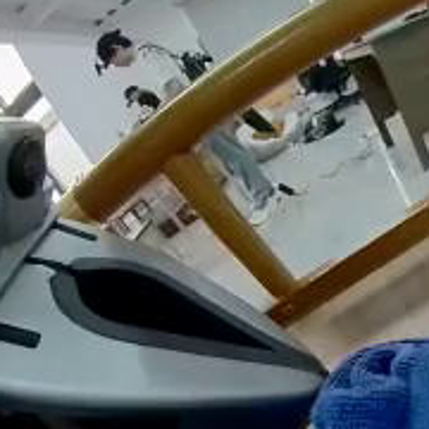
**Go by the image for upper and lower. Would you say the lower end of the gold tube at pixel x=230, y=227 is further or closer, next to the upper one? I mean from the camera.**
further

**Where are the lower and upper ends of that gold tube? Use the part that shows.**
x=288, y=292 and x=172, y=156

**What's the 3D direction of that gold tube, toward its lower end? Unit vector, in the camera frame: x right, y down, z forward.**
[0.64, 0.76, 0.13]

